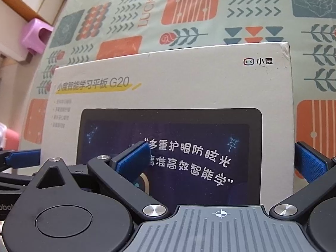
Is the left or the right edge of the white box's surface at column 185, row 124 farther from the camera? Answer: The left edge
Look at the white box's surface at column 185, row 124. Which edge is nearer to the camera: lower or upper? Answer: The lower edge
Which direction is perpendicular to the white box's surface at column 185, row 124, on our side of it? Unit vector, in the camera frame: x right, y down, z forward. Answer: (-0.44, -0.16, -0.88)
